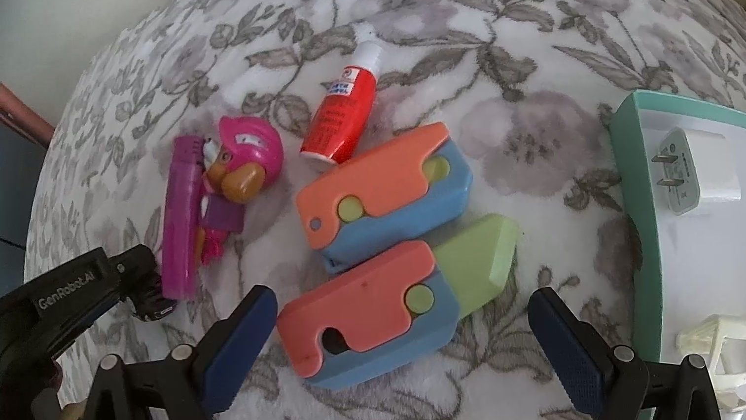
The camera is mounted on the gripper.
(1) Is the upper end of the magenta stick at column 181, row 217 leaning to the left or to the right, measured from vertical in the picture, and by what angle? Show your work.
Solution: Ends: upper column 193, row 134; lower column 179, row 300
Result: right by 5°
